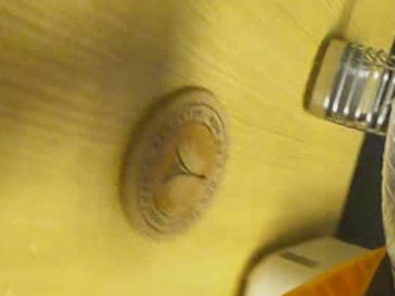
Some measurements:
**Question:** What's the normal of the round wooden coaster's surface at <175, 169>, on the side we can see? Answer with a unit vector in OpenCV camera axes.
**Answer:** [0.80, 0.23, -0.55]

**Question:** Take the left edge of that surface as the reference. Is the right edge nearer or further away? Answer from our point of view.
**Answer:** further away

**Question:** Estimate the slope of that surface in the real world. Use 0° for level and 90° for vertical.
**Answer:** 2 degrees

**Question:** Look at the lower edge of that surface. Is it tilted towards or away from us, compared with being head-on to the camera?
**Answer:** away from us

